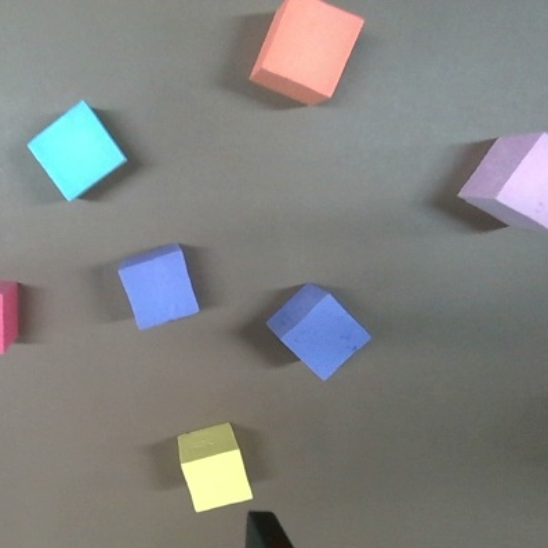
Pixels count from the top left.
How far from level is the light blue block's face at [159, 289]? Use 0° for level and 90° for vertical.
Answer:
0 degrees
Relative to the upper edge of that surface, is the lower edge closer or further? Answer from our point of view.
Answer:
further
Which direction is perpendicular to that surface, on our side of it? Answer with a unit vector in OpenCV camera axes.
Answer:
[0.22, 0.17, -0.96]
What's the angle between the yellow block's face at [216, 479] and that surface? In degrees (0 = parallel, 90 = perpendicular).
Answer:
1 degree
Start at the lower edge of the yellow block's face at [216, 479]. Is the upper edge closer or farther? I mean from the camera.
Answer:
closer
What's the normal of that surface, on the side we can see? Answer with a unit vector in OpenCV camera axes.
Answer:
[0.23, 0.16, -0.96]
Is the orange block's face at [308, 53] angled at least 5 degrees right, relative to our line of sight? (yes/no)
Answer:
yes
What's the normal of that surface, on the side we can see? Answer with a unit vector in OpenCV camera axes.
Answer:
[0.22, 0.18, -0.96]
